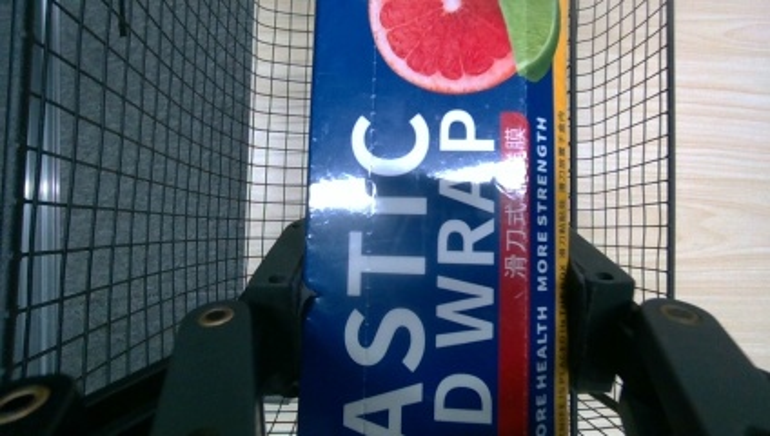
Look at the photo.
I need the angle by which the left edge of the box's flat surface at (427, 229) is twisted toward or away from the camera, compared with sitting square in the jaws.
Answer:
1 degree away
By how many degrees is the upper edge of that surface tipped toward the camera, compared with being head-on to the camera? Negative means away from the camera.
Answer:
-1
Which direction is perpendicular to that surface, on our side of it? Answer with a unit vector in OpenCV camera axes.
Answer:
x=-0.02, y=-0.05, z=-1.00
